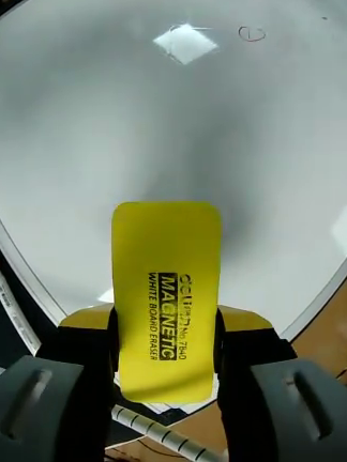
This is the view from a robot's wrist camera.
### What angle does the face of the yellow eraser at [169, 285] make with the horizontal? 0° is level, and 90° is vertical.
7°

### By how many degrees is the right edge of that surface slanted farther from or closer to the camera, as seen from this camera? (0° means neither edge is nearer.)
farther from the camera by 2°

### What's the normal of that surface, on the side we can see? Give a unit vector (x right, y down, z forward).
x=0.05, y=-0.08, z=-1.00

